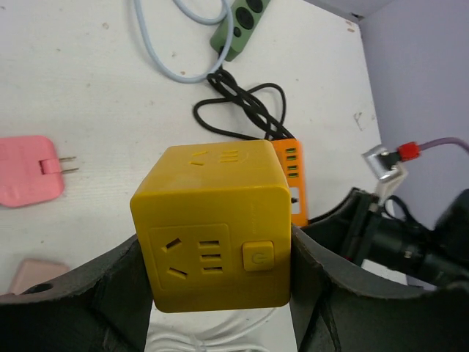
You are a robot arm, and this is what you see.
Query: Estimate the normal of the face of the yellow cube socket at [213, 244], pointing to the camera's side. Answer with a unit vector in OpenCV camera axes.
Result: (0.00, 0.35, -0.94)
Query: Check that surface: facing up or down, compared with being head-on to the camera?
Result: Down
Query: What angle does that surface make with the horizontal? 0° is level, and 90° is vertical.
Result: 45 deg
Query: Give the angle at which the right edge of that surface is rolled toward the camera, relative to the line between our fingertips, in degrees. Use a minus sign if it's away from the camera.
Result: 0
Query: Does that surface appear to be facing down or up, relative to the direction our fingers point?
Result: Up
